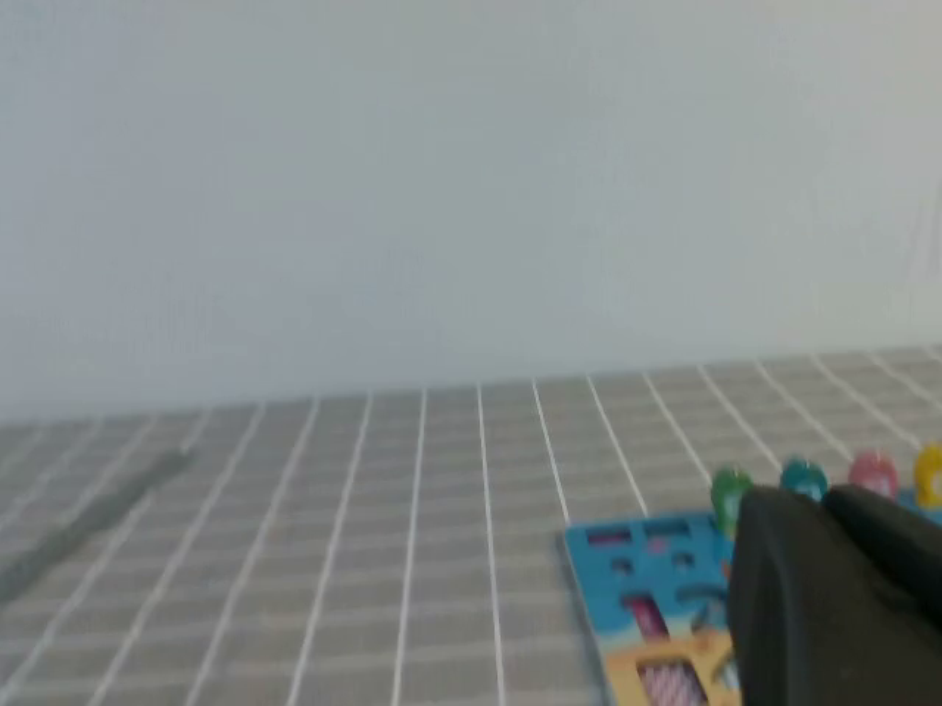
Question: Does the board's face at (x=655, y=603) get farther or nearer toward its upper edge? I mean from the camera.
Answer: farther

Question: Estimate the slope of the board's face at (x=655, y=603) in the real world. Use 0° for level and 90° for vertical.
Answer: 0 degrees

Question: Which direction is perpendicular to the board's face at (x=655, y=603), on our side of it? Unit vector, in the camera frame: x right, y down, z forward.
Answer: x=-0.11, y=-0.95, z=-0.29

